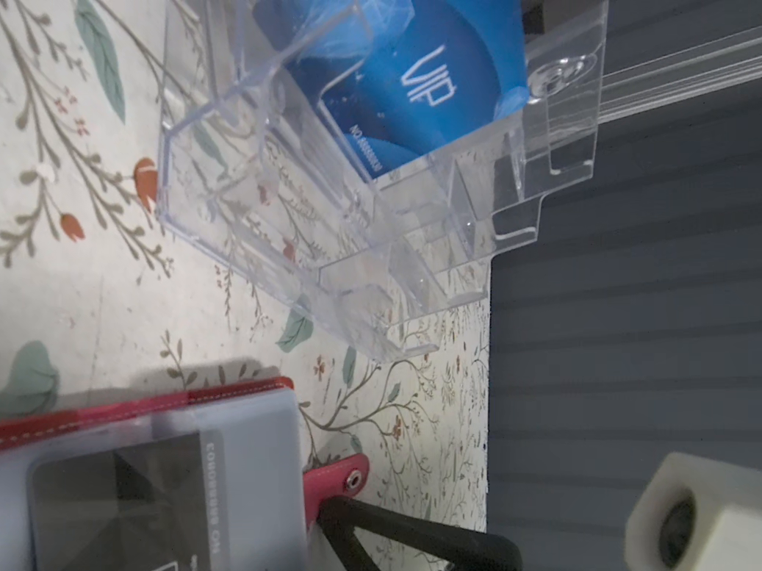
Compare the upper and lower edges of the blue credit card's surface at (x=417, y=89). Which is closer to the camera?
upper
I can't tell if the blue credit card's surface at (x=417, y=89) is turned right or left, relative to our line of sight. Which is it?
right
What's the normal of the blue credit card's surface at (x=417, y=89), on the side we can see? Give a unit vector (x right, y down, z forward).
x=0.19, y=0.91, z=-0.38
